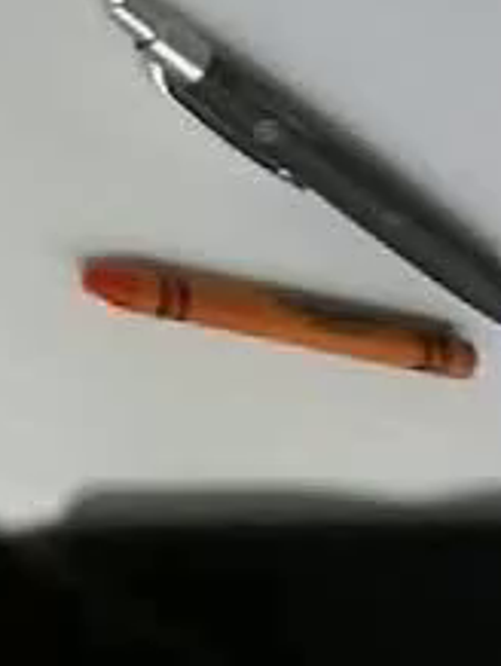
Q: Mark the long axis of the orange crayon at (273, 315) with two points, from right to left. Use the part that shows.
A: (476, 357) and (80, 274)
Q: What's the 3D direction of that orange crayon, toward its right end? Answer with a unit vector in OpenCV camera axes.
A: [0.87, 0.15, 0.48]
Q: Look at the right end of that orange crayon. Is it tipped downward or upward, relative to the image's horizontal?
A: Downward.
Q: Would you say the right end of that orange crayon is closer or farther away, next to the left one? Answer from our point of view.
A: Farther away.
